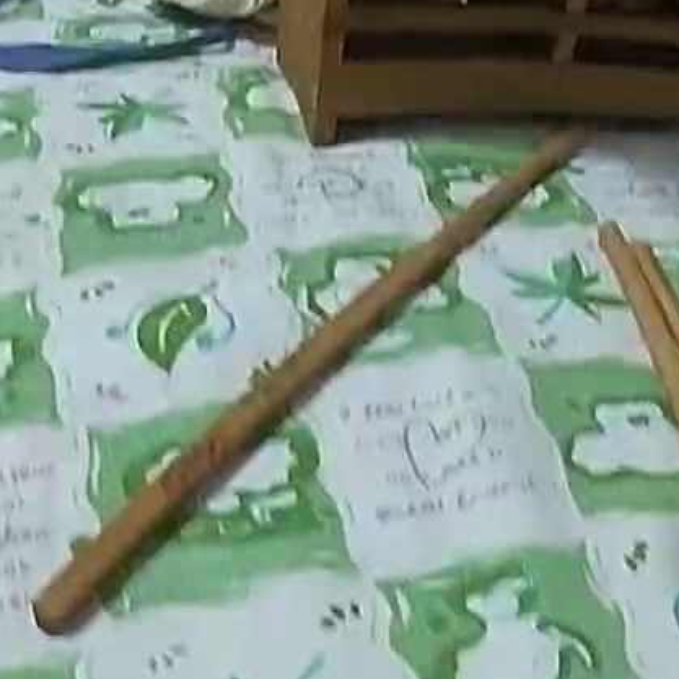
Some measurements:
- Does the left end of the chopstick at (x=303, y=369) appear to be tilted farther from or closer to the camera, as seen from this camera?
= Closer.
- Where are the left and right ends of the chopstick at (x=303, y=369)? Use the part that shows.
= (x=42, y=628) and (x=584, y=133)
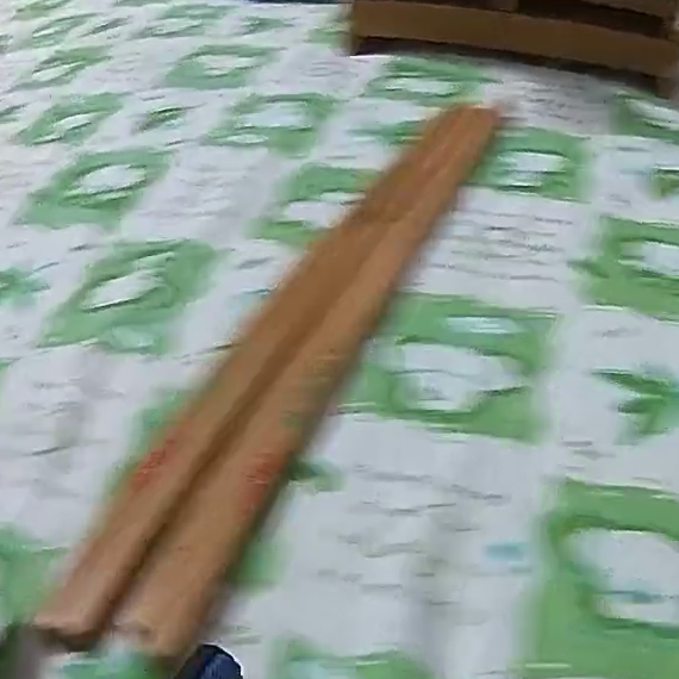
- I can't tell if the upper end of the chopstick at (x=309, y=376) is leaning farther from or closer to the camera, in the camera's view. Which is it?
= Farther.
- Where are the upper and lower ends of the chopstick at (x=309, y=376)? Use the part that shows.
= (x=498, y=113) and (x=146, y=654)
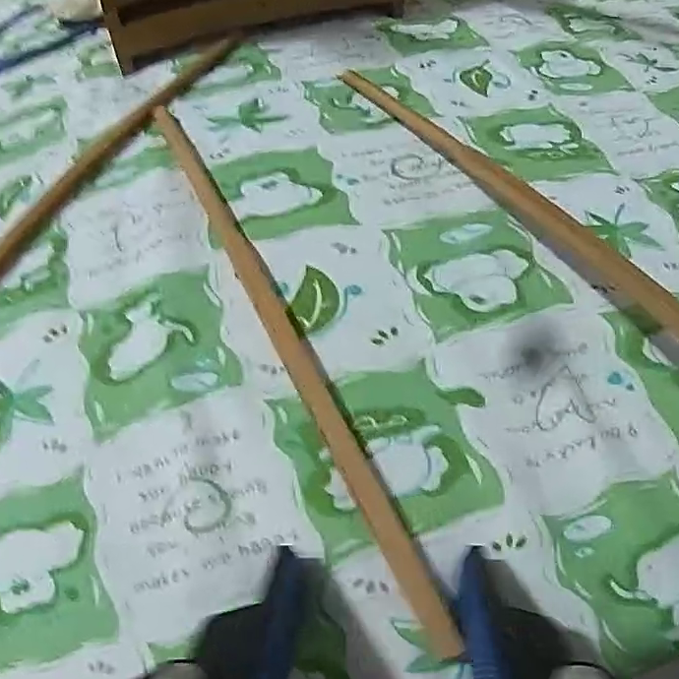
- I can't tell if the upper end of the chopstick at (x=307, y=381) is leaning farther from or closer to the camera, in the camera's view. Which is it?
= Farther.
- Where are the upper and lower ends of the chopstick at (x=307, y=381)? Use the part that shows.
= (x=164, y=103) and (x=460, y=655)
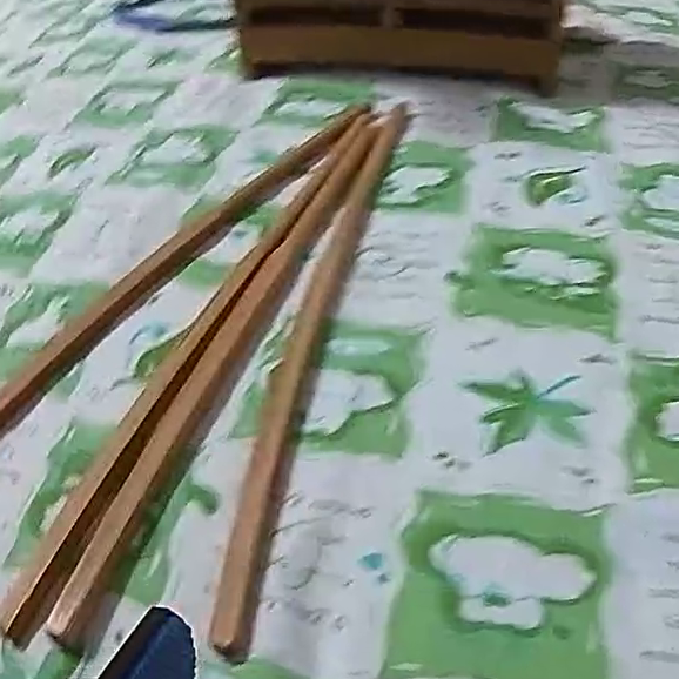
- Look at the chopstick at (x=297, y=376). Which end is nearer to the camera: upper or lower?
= Lower.
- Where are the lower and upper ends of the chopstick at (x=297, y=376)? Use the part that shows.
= (x=216, y=654) and (x=397, y=103)
